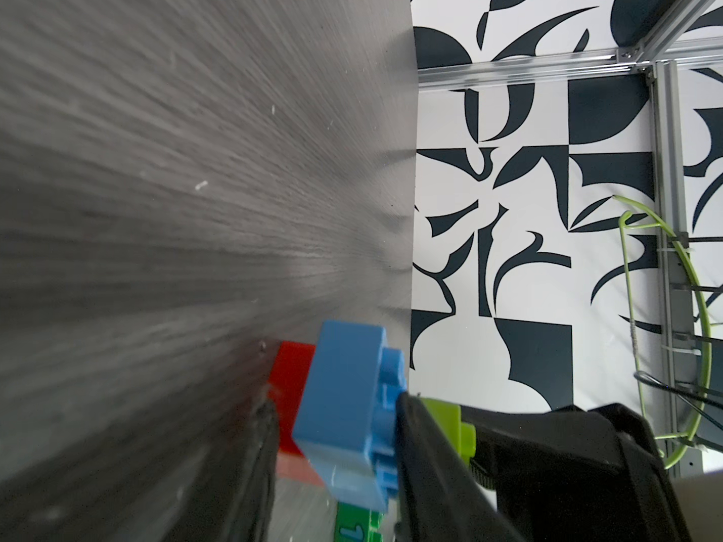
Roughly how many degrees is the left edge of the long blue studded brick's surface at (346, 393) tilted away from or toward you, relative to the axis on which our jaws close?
away from me by 8 deg
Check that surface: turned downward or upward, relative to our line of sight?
upward
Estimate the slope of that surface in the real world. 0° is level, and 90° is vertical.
86 deg
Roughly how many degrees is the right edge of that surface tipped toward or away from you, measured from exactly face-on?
toward me by 6 deg
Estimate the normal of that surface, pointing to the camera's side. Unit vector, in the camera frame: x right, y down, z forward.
(-0.07, -0.55, -0.83)
